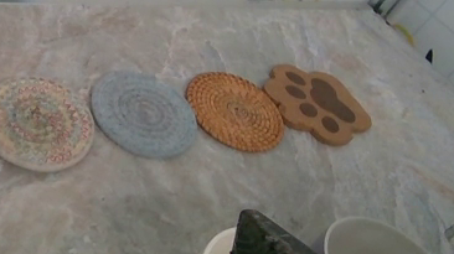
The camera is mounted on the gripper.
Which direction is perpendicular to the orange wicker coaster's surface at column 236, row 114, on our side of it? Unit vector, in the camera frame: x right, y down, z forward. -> [0.44, -0.62, -0.65]
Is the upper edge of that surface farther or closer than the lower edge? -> farther
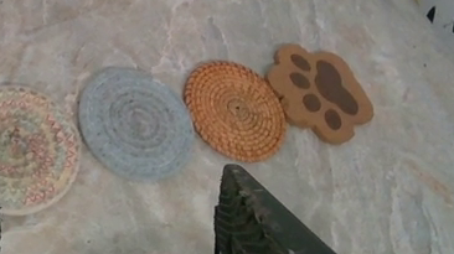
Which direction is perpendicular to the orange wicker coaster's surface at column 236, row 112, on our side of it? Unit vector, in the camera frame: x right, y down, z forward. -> [0.47, -0.42, -0.77]
